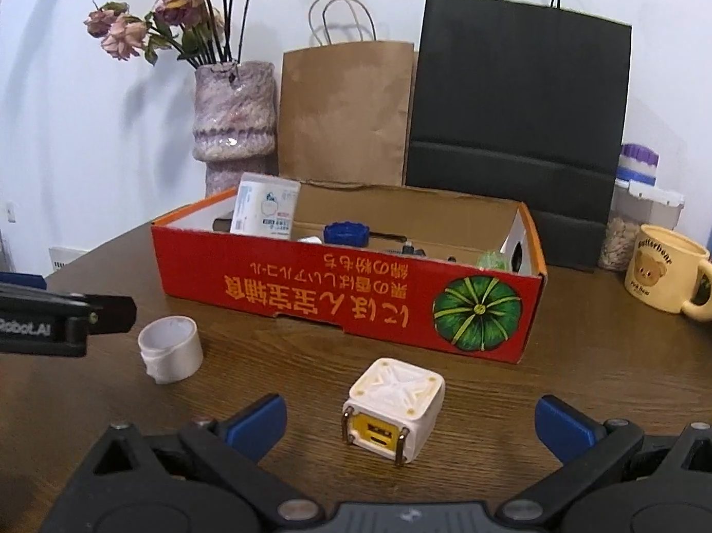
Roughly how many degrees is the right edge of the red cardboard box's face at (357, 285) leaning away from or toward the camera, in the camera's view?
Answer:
Toward by 21 degrees
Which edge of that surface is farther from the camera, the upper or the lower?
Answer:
Lower
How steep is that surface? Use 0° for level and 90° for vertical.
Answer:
87 degrees
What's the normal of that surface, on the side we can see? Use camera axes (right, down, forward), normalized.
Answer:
x=-0.33, y=0.41, z=-0.85
